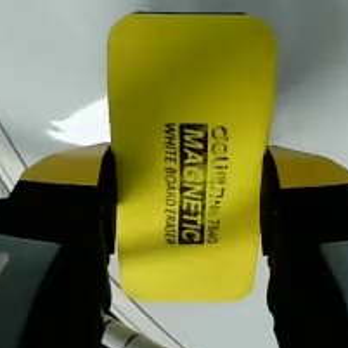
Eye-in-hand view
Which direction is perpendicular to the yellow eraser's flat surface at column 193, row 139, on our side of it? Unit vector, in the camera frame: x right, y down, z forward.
[-0.01, 0.41, -0.91]
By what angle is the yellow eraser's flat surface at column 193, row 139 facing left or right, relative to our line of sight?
3 deg right
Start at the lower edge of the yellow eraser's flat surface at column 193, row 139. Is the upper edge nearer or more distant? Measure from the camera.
nearer
